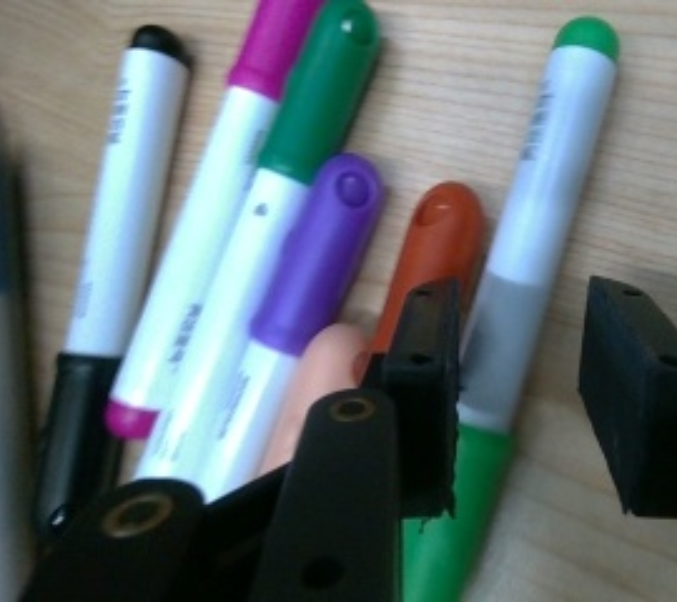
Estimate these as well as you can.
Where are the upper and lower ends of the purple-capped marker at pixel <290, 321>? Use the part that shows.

<367, 160> and <206, 499>

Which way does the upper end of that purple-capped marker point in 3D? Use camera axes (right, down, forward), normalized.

x=0.42, y=-0.90, z=-0.09

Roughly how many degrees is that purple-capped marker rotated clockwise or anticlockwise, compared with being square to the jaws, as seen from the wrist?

clockwise by 26 degrees

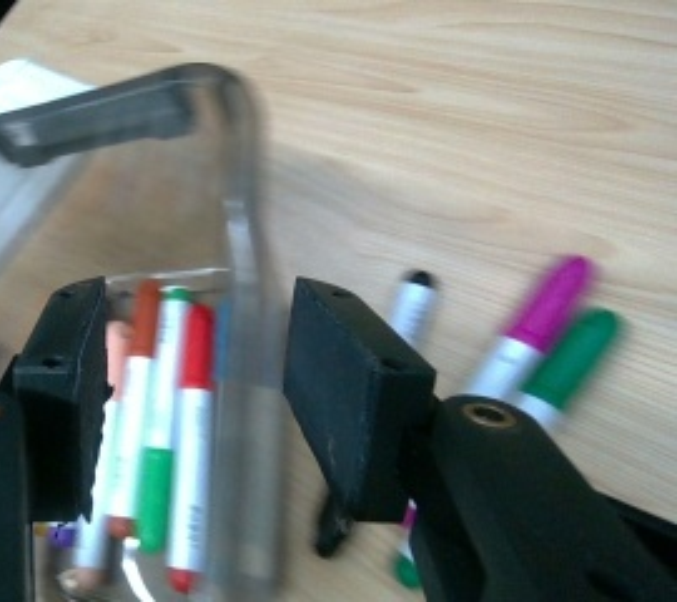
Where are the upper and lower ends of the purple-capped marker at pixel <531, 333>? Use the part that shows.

<586, 258> and <481, 402>

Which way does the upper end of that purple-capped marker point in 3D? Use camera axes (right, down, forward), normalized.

x=0.57, y=-0.75, z=0.33

